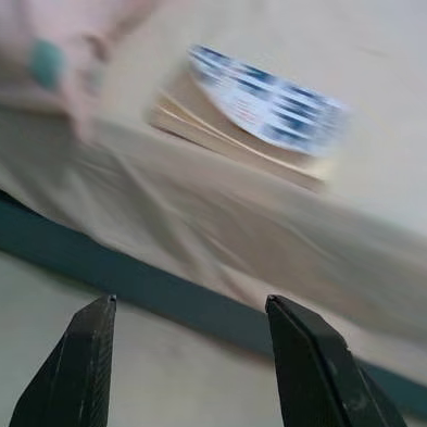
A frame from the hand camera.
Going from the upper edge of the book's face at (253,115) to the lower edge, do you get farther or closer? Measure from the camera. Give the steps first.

Normal (right, down, forward): x=0.14, y=-0.58, z=-0.80
Result: closer

